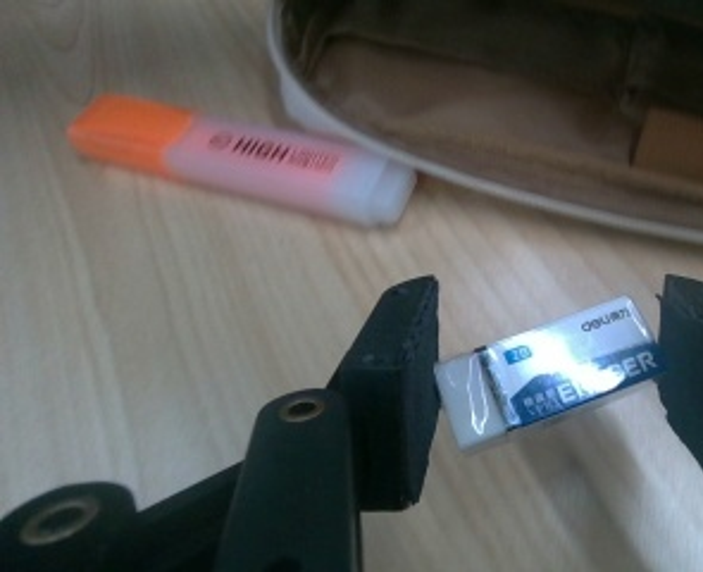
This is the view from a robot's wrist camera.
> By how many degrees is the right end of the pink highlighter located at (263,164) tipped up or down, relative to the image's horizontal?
down by 13°
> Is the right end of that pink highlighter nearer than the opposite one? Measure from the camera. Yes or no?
yes
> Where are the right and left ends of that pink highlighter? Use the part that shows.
(410,198) and (71,119)
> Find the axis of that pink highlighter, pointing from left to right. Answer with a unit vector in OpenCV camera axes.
x=0.87, y=0.25, z=-0.43
